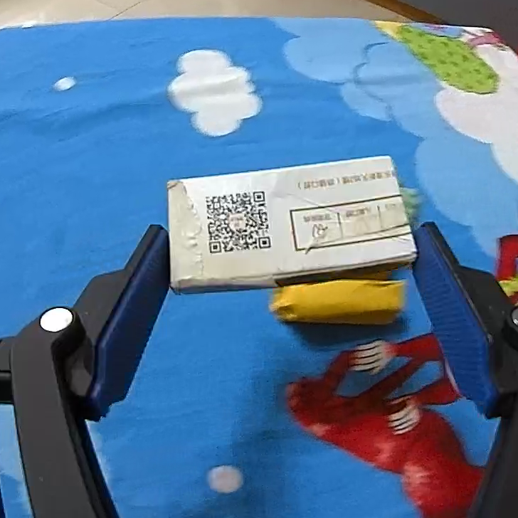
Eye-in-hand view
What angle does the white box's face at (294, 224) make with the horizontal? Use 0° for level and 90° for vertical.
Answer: 17°
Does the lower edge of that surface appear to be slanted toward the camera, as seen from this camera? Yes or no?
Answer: Yes
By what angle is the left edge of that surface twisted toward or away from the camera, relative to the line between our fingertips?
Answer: 0°
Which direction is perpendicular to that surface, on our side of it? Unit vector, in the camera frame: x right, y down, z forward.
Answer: (-0.06, -0.24, -0.97)
